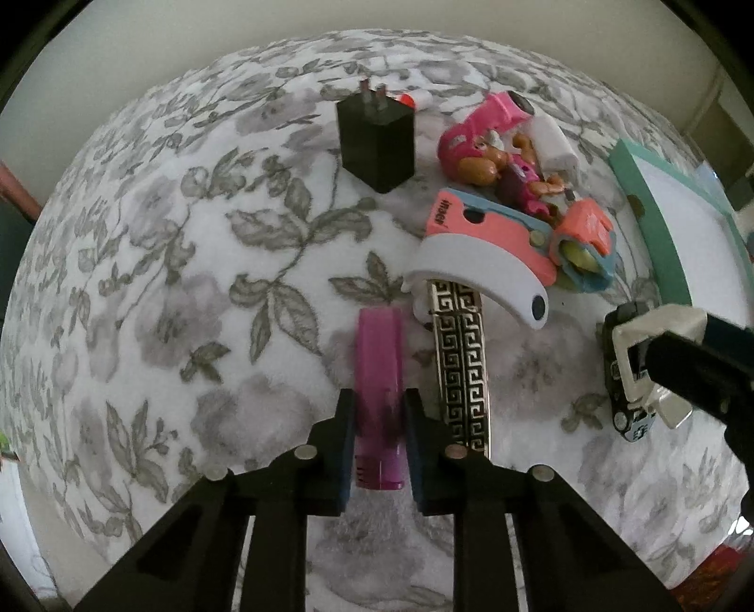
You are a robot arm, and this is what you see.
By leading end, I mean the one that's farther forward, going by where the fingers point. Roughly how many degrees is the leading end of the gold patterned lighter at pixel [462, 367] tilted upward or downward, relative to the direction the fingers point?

upward by 68 degrees

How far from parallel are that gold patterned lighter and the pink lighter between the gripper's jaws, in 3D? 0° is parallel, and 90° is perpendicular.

12 degrees

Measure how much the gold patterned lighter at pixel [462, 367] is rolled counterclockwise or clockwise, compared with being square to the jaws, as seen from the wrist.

counterclockwise by 6 degrees

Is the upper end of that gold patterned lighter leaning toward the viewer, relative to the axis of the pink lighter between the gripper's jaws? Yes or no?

yes

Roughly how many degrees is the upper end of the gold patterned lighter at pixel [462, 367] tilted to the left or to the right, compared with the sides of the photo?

to the left by 5 degrees

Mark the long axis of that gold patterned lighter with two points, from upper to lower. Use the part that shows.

[451, 277] and [468, 459]

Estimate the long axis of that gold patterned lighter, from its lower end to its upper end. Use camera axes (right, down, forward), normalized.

[-0.09, -0.98, 0.18]

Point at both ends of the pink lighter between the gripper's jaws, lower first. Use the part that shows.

[380, 490] and [376, 308]

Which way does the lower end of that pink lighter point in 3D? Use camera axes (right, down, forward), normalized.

[0.02, 0.93, -0.36]

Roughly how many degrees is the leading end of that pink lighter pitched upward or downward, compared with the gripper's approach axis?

upward by 57 degrees

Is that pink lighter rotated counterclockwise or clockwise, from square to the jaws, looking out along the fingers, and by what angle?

counterclockwise by 2 degrees

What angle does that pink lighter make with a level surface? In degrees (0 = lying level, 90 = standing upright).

1 degree

